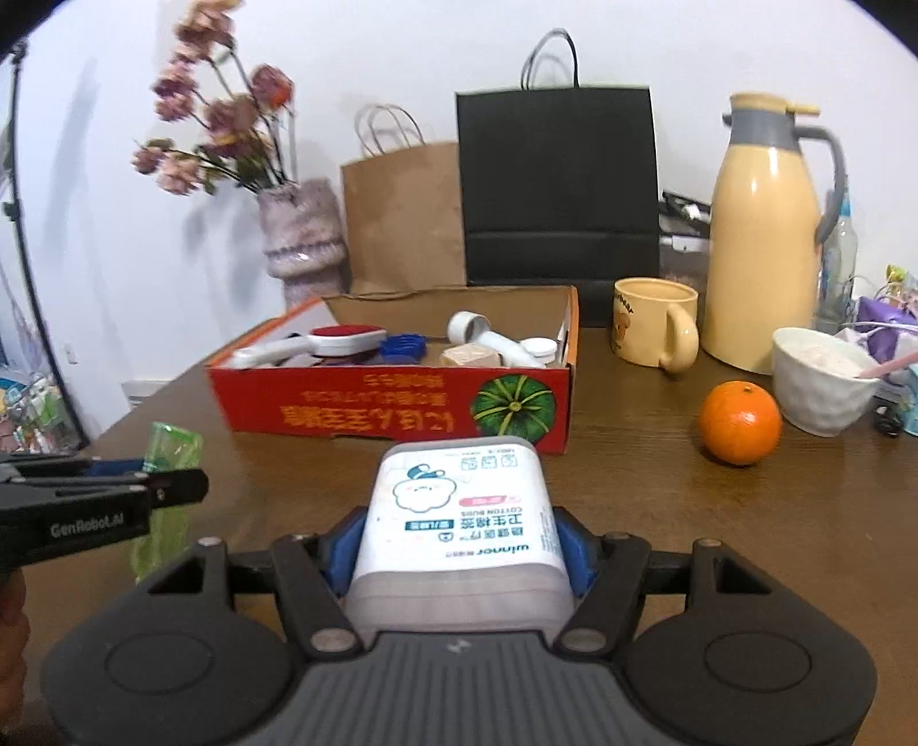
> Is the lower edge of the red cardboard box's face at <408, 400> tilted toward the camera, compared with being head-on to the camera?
no
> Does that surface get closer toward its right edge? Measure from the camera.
yes
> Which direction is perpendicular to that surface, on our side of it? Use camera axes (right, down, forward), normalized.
[-0.24, 0.46, -0.85]
